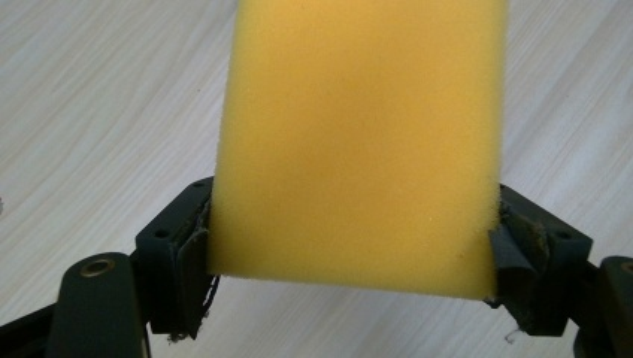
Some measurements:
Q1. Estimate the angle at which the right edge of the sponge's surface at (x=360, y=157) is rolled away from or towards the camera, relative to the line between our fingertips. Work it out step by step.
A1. Normal (right, down, forward): (-0.07, -0.06, -1.00)
Line between the fingertips: (1.00, 0.00, 0.00)
Result: Towards the camera by 4 degrees.

